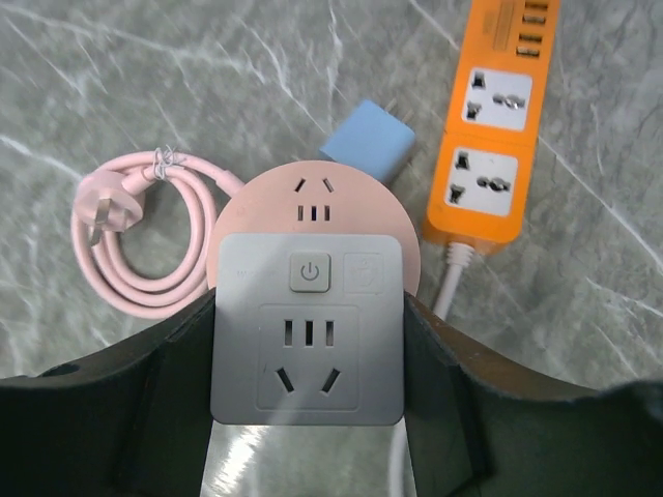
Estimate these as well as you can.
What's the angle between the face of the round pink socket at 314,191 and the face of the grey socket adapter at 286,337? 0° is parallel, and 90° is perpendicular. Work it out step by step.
Normal (right, down, forward): (-0.08, -0.33, -0.94)
Other normal: (0.04, -0.23, -0.97)
Result: 9°
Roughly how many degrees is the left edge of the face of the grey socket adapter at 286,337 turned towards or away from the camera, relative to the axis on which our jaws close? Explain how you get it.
Normal (right, down, forward): (0.04, -0.23, -0.97)
Line between the fingertips: (1.00, 0.01, 0.00)
Result: towards by 2°
